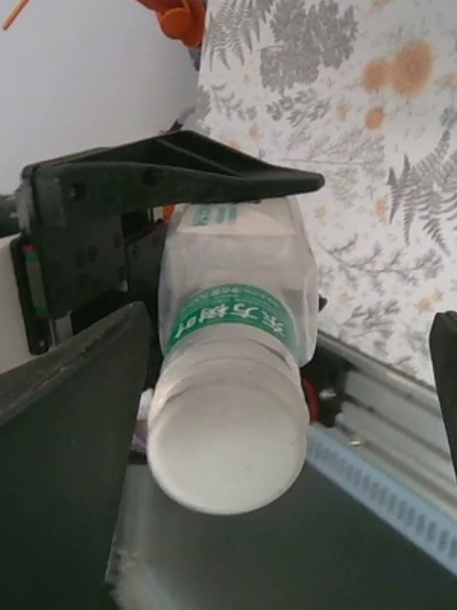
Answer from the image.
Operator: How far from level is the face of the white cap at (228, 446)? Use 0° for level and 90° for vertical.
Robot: 55°
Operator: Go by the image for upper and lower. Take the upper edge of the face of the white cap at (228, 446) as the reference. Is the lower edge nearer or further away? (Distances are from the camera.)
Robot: further away
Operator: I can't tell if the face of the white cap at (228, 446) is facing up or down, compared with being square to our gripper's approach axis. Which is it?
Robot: up
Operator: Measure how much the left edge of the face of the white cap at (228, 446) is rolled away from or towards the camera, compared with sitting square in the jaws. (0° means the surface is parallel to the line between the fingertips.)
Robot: towards by 3°
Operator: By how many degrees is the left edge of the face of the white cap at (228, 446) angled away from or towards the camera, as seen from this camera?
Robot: away by 4°
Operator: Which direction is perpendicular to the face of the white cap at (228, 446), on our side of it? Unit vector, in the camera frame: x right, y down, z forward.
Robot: (-0.06, 0.36, -0.93)
